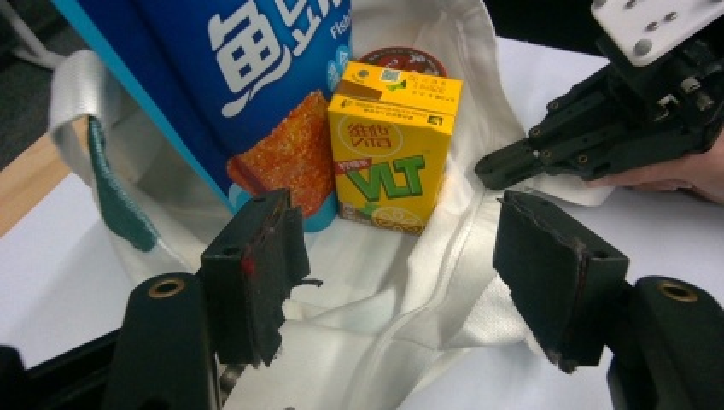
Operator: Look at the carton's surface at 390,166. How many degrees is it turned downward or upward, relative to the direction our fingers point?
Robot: 38 deg down.
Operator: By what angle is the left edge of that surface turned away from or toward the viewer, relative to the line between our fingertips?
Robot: 15 deg away.
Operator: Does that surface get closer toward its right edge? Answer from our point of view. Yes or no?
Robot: Yes.
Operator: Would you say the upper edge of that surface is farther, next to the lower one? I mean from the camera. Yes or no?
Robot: No.
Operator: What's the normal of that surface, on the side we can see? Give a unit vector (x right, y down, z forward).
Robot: x=-0.26, y=0.80, z=-0.54
